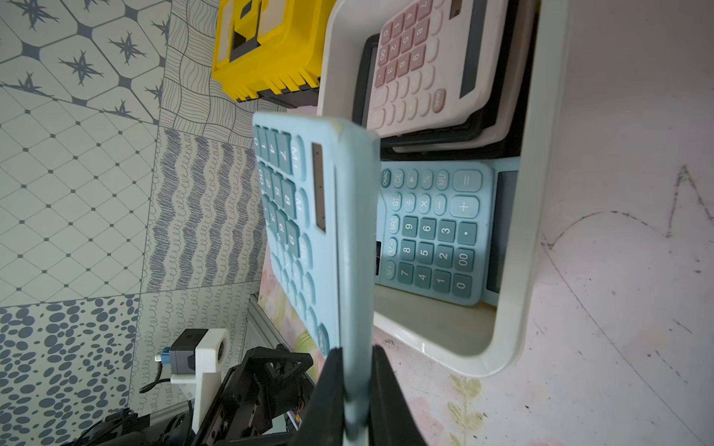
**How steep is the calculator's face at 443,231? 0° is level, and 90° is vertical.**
17°

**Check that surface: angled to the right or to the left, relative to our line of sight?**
to the left

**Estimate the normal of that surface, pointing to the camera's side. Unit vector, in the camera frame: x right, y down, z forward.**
x=-0.48, y=-0.01, z=-0.88

